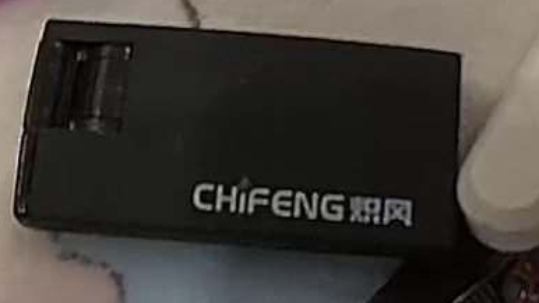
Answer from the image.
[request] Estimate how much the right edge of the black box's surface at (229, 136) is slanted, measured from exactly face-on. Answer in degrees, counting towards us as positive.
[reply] 4
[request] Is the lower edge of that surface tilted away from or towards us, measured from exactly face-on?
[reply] Towards.
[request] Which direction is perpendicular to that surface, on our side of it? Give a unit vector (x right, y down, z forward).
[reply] x=-0.01, y=-0.24, z=-0.97
